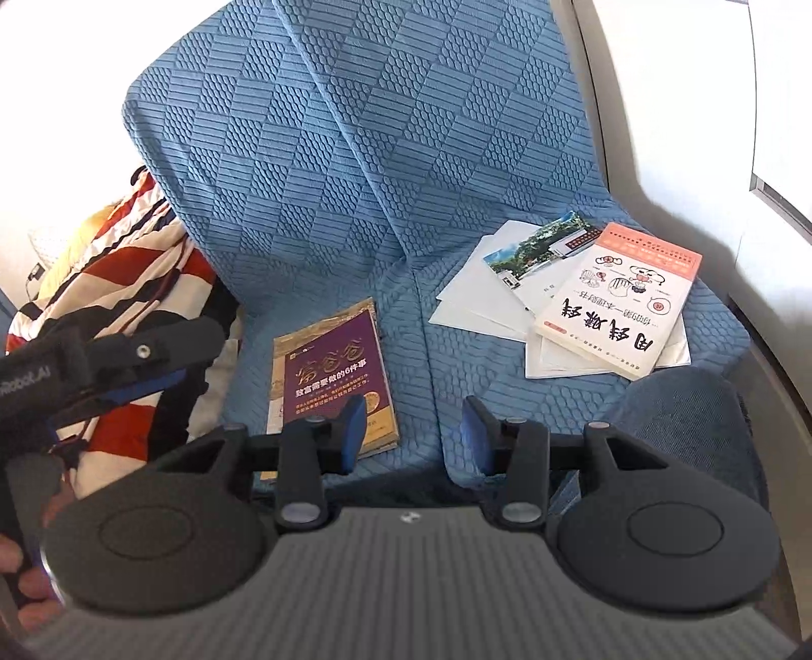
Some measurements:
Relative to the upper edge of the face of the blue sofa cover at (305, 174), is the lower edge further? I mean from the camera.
Yes

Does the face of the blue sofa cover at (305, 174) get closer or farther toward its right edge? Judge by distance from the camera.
Closer

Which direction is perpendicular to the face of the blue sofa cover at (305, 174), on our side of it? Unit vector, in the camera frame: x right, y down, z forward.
(-0.07, 0.63, -0.77)

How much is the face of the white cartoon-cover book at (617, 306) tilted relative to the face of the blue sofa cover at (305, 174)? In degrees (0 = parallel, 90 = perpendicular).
81°

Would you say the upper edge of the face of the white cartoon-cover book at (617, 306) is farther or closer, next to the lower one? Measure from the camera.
Farther

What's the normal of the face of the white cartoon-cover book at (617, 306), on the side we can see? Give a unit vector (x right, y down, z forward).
(-0.44, -0.61, -0.67)

